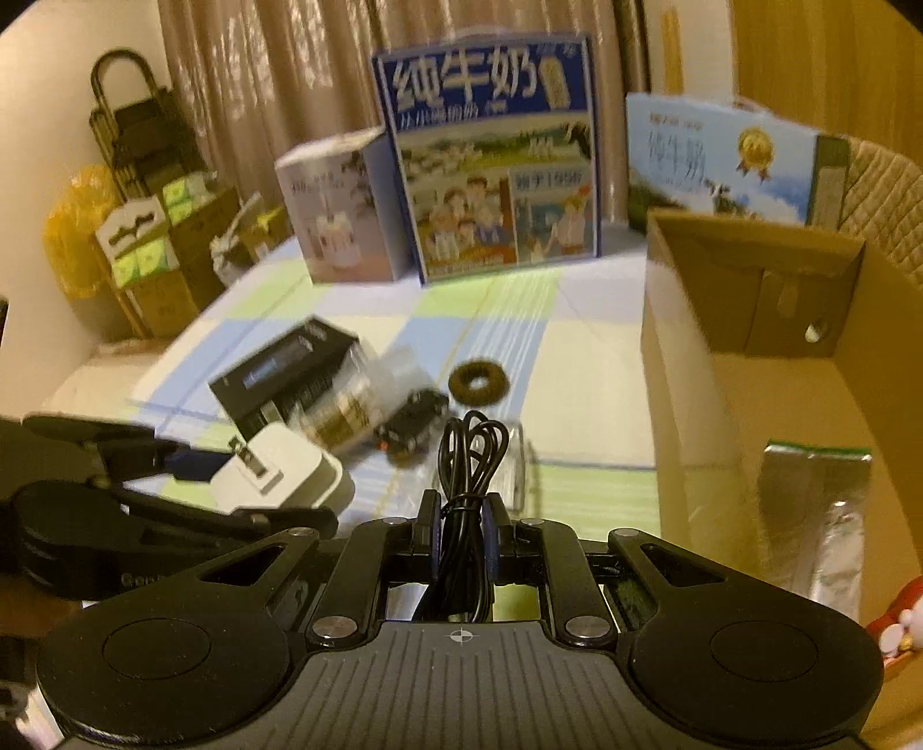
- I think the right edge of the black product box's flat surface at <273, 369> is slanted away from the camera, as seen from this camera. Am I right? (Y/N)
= N
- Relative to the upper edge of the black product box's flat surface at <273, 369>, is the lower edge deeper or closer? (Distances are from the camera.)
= Closer.
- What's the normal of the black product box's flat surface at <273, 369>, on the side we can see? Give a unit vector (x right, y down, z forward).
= x=-0.13, y=-0.75, z=-0.65
